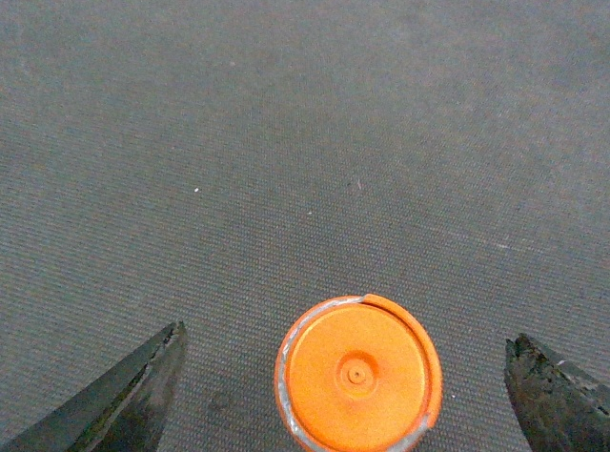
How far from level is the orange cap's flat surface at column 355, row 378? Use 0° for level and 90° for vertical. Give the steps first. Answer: Normal (right, down, forward): (0.04, -0.40, -0.92)
Up: (0.04, -0.49, -0.87)
Result: 6°.
